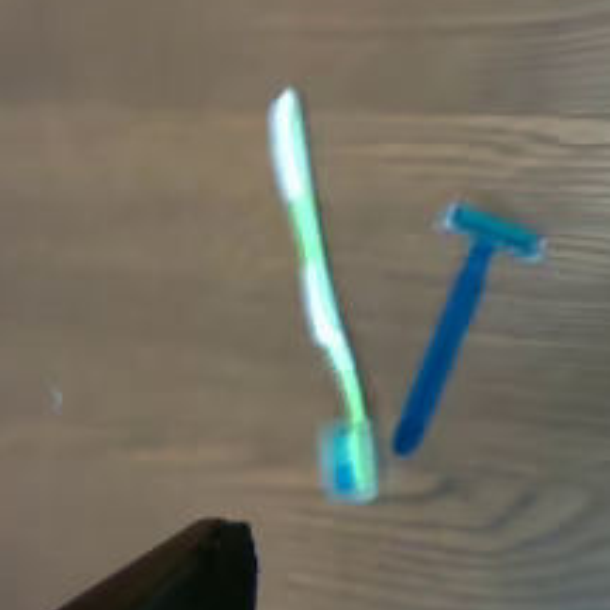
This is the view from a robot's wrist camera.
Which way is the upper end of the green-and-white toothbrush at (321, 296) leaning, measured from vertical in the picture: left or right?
left
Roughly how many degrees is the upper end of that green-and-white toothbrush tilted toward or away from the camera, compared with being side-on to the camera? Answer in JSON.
{"direction": "away", "degrees": 3}
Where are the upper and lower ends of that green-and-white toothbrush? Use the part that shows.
(276, 90) and (367, 501)
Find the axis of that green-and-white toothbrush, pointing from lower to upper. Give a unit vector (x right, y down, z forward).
x=-0.22, y=-0.98, z=0.04
